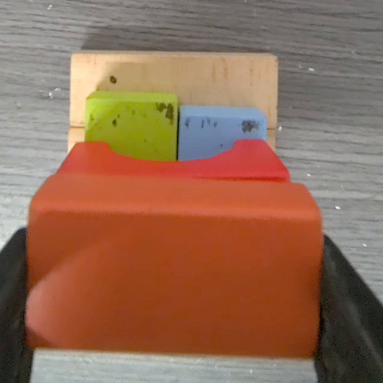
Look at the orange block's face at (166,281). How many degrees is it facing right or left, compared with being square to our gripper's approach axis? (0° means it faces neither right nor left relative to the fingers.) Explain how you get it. Normal (right, down, forward): (0.01, 0.34, -0.94)
Fingers: (-0.01, -0.75, 0.67)
Result: 0 deg
